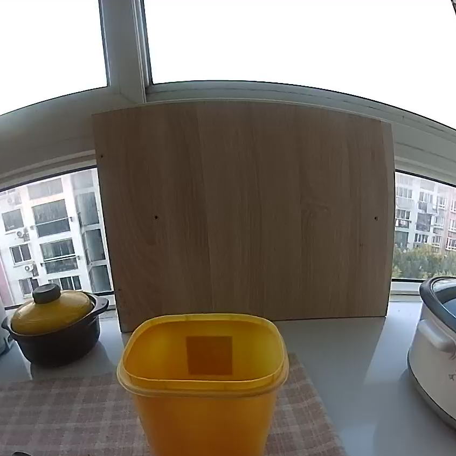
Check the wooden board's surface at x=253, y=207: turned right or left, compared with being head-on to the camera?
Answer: Right.
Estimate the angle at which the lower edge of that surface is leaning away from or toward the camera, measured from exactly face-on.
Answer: 2 degrees away.
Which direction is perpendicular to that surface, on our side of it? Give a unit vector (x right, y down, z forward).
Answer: x=0.15, y=0.09, z=-0.98
